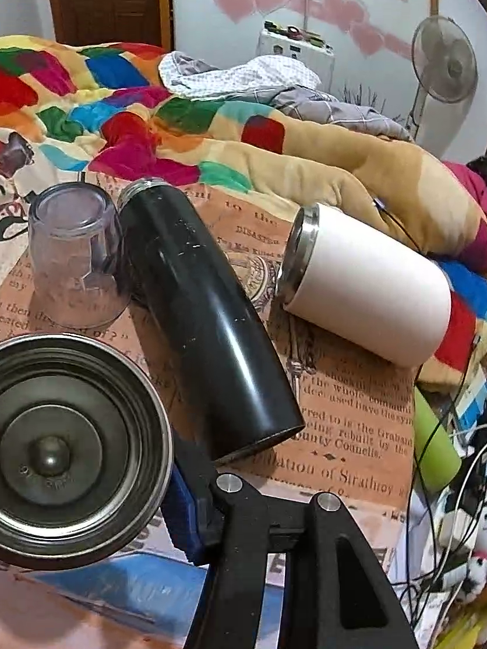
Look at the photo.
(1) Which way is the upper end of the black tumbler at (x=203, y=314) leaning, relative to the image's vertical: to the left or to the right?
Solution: left
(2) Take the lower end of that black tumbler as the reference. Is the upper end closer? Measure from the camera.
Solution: no
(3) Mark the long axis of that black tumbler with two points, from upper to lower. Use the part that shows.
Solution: (x=131, y=183) and (x=258, y=452)
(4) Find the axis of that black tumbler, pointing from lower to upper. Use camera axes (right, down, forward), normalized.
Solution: (-0.43, -0.81, 0.40)
